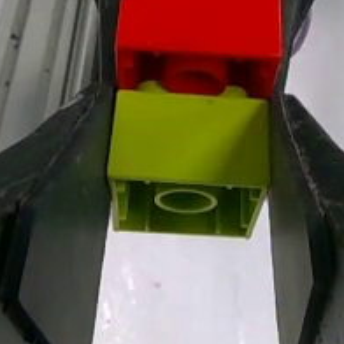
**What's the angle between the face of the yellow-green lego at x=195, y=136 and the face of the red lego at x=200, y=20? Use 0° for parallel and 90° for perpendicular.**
15 degrees

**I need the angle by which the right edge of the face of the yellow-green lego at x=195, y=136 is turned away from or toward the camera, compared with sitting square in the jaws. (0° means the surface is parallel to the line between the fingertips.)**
away by 5 degrees

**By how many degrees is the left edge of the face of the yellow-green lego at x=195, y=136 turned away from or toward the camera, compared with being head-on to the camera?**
toward by 3 degrees

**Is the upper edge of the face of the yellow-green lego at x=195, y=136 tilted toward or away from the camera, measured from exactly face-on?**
away

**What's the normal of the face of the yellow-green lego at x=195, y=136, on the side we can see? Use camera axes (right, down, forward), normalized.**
(0.01, -0.11, -0.99)

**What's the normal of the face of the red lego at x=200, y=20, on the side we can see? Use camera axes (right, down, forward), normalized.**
(0.02, -0.35, -0.93)

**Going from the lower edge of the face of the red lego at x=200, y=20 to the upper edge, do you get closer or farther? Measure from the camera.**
farther

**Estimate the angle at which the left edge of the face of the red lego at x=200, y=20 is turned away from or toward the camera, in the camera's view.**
toward by 4 degrees

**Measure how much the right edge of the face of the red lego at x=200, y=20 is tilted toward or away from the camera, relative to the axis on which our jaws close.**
away by 4 degrees

